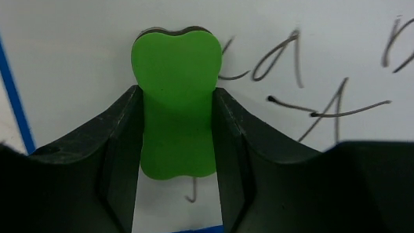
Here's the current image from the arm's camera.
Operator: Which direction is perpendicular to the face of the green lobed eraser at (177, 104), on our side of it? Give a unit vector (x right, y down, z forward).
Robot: x=0.12, y=0.37, z=-0.92
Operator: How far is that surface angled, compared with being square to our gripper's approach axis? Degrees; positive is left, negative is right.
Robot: -2
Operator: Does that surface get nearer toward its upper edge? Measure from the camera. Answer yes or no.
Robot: Yes
